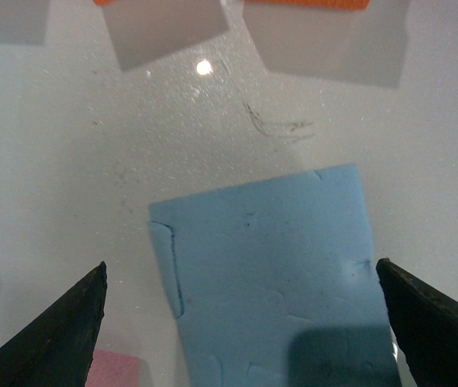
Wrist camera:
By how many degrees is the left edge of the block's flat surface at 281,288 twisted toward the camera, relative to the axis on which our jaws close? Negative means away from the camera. -8
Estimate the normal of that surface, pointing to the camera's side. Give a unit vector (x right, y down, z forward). x=-0.04, y=-0.09, z=-0.99
